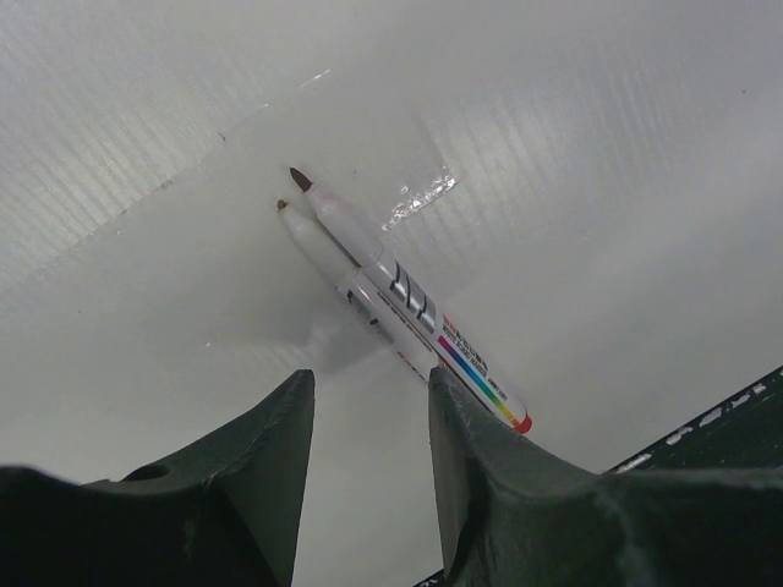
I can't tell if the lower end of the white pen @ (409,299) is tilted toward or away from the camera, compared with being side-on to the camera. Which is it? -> Away
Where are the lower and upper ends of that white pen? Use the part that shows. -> (526,432) and (293,167)
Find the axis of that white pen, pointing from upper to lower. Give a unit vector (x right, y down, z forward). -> (0.61, 0.68, 0.42)
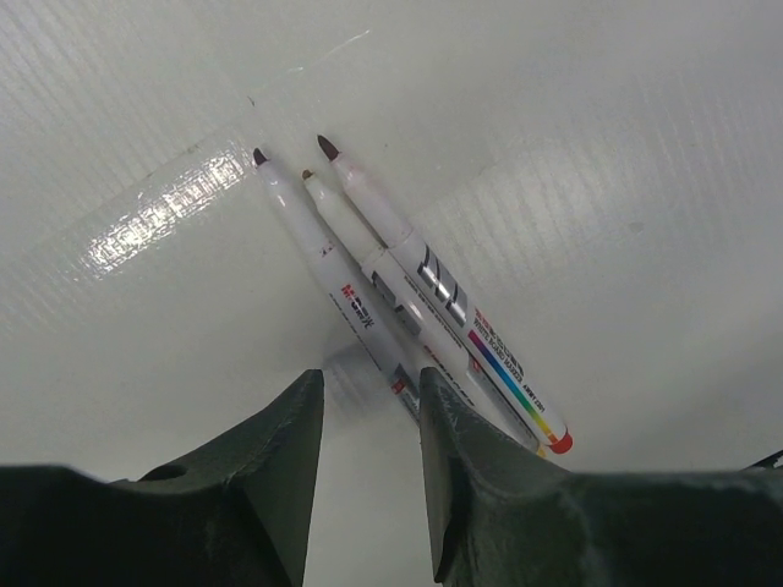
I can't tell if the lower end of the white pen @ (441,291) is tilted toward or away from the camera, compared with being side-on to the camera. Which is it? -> Away
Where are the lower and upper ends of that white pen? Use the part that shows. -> (566,451) and (320,136)
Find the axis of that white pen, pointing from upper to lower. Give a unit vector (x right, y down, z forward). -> (0.61, 0.73, 0.31)
